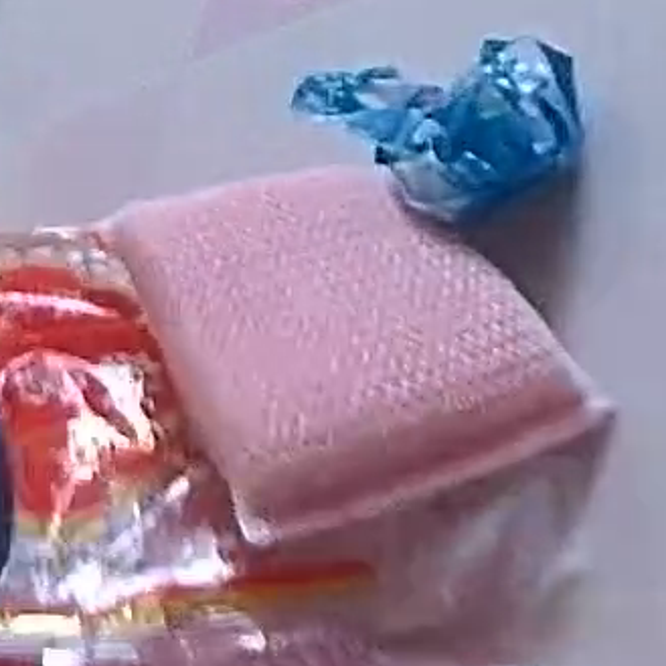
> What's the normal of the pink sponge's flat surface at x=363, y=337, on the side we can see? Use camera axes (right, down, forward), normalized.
[0.05, -0.66, -0.75]
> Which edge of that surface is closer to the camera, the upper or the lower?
Lower.
